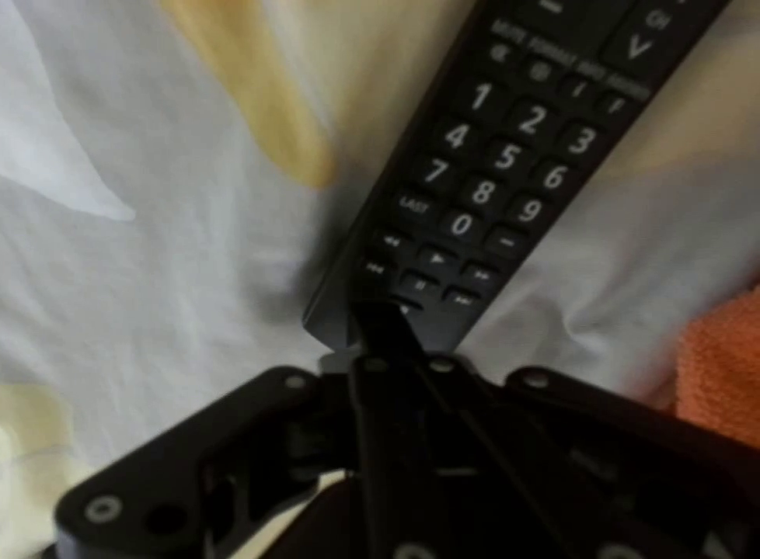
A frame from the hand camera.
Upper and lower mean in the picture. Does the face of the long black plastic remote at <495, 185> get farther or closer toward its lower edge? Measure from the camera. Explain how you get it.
Normal (right, down, forward): (0.06, 0.52, -0.85)
Result: Farther

